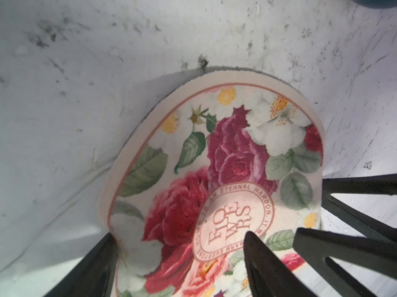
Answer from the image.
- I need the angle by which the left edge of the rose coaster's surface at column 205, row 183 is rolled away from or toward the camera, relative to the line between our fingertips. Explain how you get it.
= Normal (right, down, forward): [0.40, 0.23, -0.89]
Line between the fingertips: [1.00, -0.01, 0.09]
Result: toward by 19 deg
